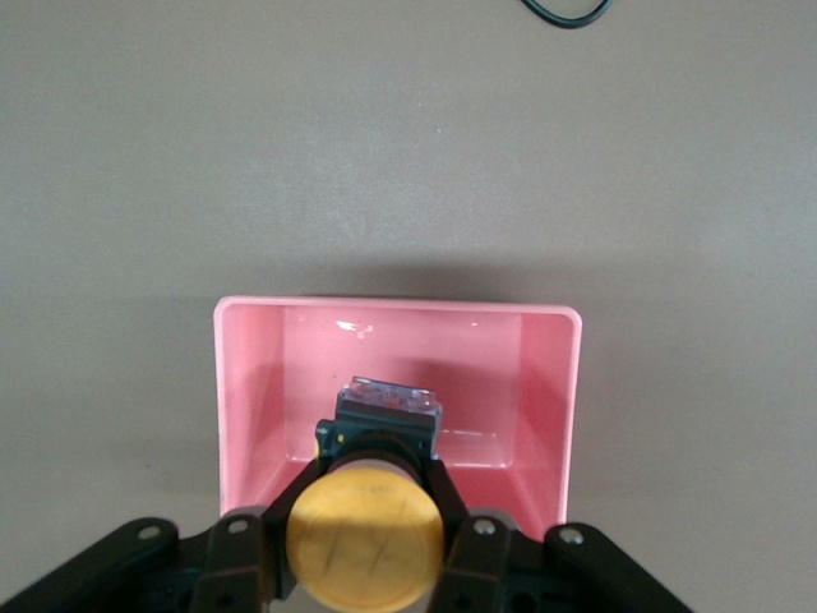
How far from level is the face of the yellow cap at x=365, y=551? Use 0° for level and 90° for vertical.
5°
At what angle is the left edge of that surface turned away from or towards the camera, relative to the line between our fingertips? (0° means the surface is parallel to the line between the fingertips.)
Away from the camera by 1°
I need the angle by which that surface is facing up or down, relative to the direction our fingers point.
Up by 4°
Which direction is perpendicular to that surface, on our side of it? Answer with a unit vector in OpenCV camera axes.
[-0.02, 0.04, -1.00]
